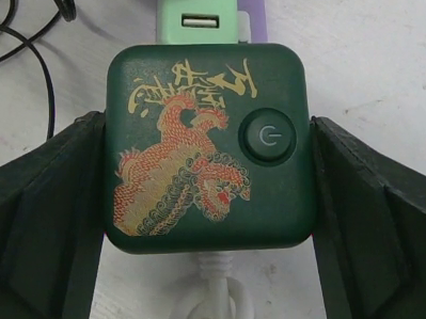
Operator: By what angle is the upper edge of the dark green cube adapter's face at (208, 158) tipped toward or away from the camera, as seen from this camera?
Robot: away by 8 degrees
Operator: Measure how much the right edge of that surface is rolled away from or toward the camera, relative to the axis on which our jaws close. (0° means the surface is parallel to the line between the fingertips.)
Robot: away by 1 degree
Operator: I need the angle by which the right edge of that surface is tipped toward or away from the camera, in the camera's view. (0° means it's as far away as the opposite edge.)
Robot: away by 1 degree
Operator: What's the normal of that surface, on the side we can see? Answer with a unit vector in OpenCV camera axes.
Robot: [0.02, -0.13, -0.99]
